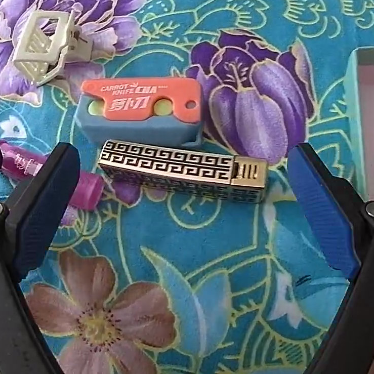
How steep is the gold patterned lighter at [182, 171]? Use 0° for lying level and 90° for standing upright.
1°
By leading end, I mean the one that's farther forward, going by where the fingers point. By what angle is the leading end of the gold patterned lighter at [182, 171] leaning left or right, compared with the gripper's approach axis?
74° left
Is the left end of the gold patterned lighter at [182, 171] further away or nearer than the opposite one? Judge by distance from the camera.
further away
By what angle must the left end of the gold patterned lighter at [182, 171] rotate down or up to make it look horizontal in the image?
turn it 10° down
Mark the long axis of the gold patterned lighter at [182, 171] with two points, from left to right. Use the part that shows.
[99, 154] and [265, 183]
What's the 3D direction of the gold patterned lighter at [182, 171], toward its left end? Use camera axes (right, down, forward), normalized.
[-0.96, -0.18, 0.20]
